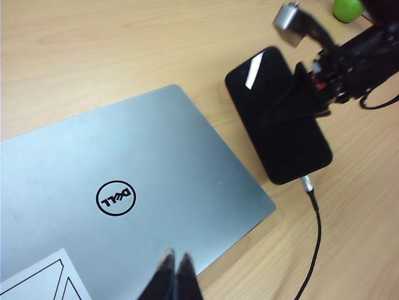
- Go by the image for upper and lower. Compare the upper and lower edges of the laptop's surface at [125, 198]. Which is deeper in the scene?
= upper
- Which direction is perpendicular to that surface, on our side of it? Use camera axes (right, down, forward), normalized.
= [0.30, -0.52, -0.80]
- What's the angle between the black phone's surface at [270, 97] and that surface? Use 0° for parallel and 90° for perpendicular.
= 58°
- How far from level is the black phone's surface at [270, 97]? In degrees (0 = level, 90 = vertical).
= 58°
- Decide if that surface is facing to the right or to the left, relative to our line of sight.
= left
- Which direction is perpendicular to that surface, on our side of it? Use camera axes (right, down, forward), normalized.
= [-0.56, -0.06, -0.82]
